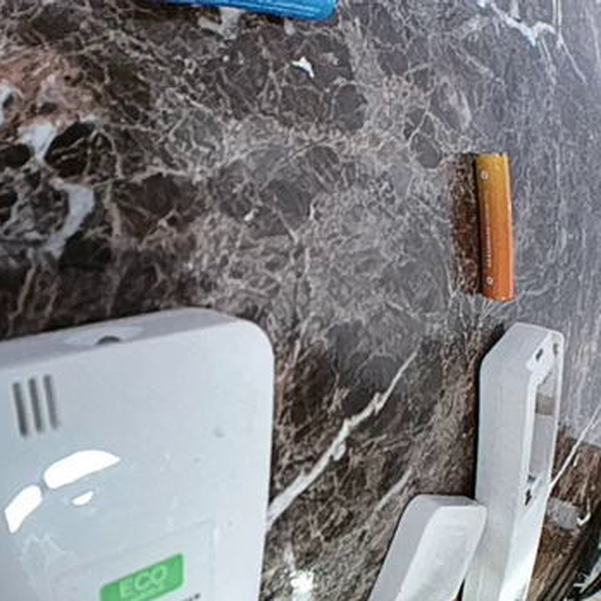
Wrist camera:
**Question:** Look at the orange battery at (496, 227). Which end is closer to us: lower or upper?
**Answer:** upper

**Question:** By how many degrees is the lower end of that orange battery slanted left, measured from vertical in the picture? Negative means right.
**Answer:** -2

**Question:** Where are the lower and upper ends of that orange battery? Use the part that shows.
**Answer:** (497, 299) and (492, 155)

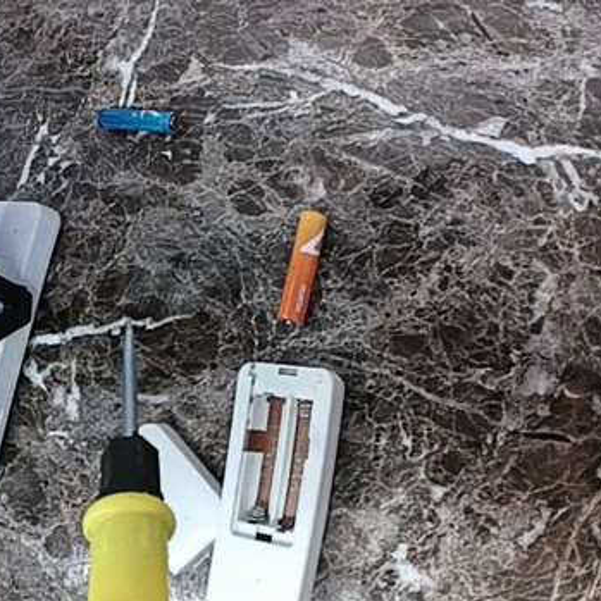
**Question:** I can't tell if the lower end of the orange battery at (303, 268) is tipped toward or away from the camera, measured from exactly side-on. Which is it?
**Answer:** toward

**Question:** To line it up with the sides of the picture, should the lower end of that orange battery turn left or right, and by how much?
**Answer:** turn it 13 degrees right

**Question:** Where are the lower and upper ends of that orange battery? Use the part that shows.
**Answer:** (290, 323) and (315, 212)

